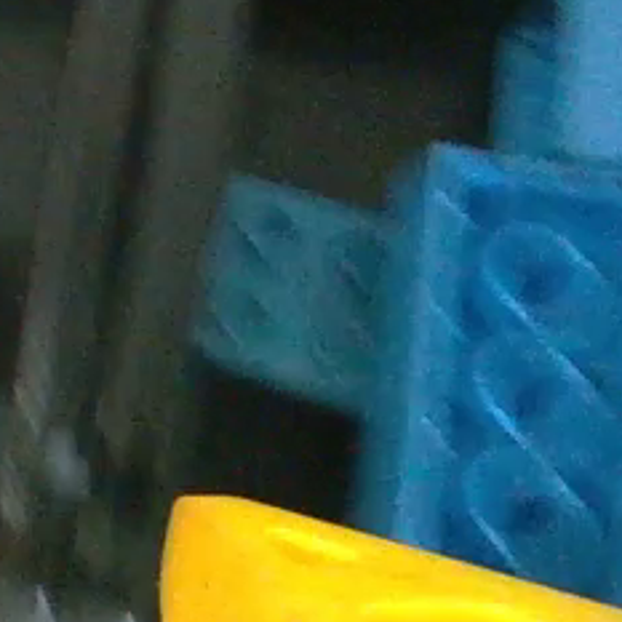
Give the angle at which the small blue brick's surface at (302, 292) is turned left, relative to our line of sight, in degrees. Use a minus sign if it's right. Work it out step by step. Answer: Normal (right, down, forward): [0.18, -0.15, -0.97]
Result: -10
